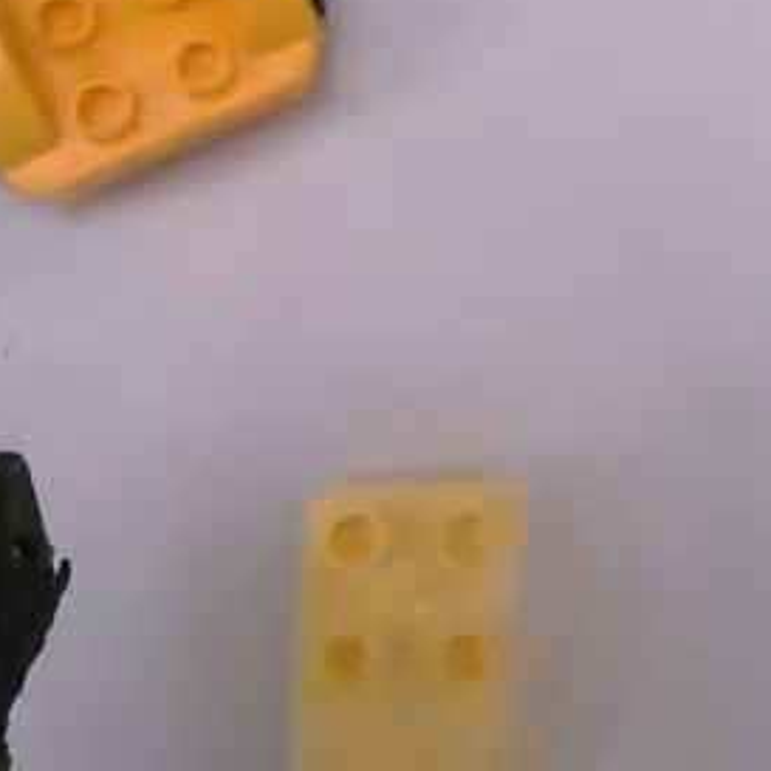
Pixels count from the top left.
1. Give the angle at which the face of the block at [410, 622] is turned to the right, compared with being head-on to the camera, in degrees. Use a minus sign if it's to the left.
-2
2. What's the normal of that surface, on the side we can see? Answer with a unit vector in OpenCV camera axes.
(-0.05, -0.10, -0.99)
